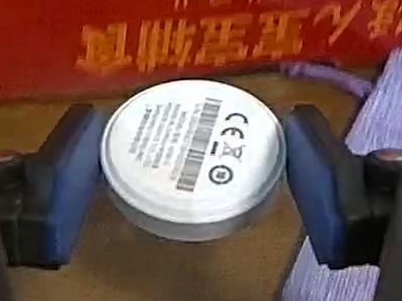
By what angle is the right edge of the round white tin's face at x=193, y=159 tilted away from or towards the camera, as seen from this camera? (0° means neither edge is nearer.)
3° towards.
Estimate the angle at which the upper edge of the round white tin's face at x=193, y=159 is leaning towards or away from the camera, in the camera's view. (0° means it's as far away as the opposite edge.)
39° away.
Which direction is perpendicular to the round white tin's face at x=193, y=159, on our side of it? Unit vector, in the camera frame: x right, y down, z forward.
(-0.03, -0.63, -0.77)
